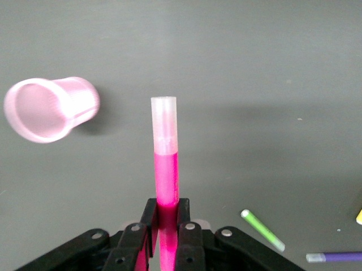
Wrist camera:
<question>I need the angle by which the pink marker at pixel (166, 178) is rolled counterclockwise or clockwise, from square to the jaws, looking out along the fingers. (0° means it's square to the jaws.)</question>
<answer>0°</answer>
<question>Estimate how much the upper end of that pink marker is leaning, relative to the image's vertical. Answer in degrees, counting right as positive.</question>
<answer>-1</answer>
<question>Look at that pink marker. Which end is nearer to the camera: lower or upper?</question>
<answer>upper</answer>
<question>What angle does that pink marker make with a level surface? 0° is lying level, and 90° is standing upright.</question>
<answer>9°</answer>
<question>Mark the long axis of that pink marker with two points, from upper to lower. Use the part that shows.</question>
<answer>(164, 96) and (168, 270)</answer>
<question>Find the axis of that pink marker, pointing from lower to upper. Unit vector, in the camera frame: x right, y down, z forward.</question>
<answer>x=-0.01, y=-0.99, z=-0.15</answer>
